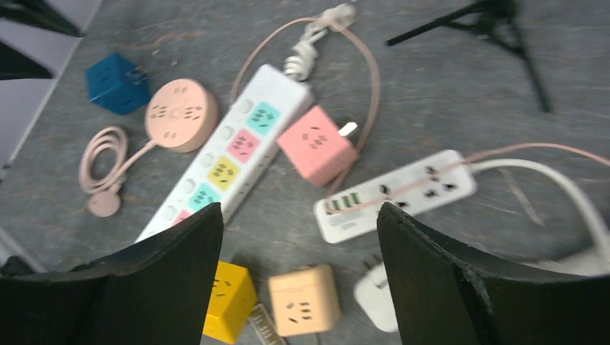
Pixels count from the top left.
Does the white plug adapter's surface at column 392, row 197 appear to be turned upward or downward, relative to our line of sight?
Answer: upward
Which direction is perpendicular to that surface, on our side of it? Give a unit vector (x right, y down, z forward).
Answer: x=-0.30, y=-0.23, z=-0.93
